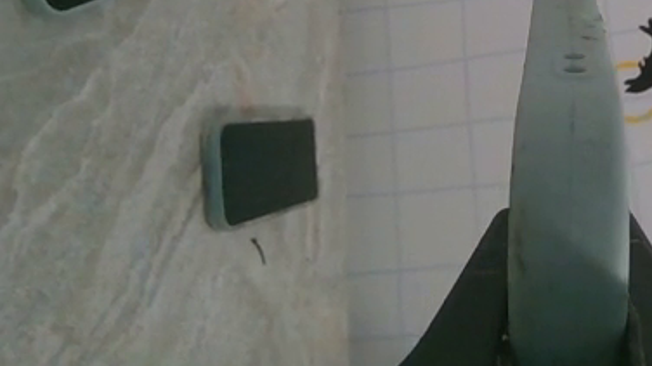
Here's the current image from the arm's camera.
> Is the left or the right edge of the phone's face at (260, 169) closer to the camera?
left
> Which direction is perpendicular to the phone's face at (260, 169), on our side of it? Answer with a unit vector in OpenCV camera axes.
(0.90, -0.08, -0.42)
